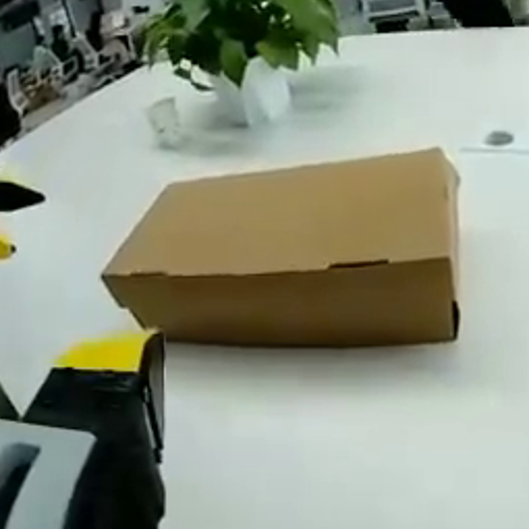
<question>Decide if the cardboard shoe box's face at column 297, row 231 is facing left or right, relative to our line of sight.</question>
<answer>left</answer>
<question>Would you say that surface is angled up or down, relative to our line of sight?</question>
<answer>up</answer>
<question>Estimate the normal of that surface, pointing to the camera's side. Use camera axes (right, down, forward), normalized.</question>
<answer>x=-0.32, y=-0.74, z=-0.60</answer>
